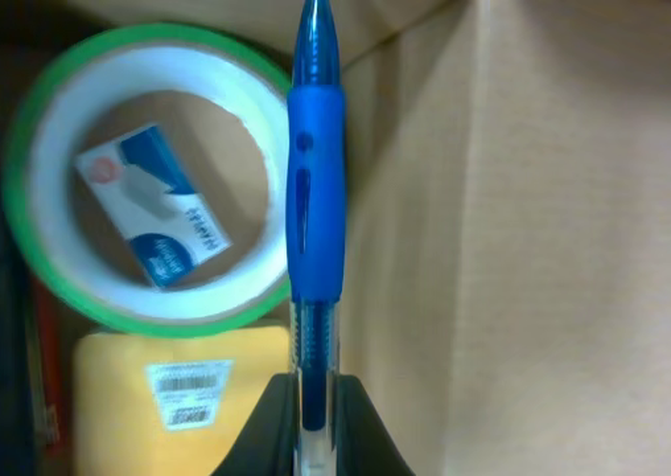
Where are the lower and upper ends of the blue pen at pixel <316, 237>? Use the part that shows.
<315, 475> and <317, 0>
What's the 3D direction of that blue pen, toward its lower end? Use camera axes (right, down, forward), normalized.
[-0.01, 0.98, 0.19]
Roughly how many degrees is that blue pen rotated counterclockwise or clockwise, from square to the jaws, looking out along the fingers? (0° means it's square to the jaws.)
0°
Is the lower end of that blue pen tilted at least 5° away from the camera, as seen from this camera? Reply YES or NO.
YES
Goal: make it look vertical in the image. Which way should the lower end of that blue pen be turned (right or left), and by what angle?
0°
